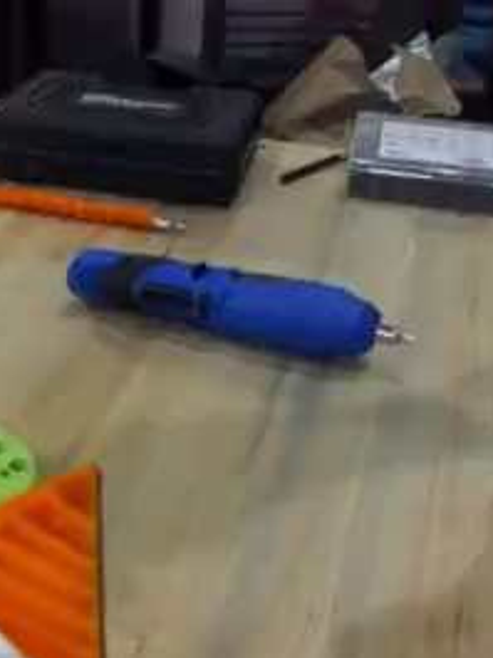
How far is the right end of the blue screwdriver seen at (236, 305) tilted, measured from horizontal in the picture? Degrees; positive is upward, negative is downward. -12
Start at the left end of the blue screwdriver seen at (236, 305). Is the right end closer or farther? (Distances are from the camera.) closer
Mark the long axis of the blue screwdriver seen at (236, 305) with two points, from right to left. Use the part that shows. (411, 342) and (68, 270)
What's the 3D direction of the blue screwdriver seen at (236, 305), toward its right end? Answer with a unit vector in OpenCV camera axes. [0.95, 0.22, -0.23]
